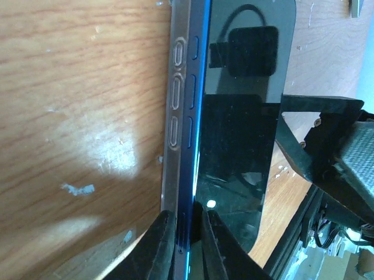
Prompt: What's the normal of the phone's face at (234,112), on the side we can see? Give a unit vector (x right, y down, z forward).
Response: (0.68, 0.20, -0.70)

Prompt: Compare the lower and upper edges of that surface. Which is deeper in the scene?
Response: the lower edge

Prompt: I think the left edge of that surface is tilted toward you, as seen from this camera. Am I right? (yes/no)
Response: yes

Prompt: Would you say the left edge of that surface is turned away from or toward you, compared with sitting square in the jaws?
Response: toward me

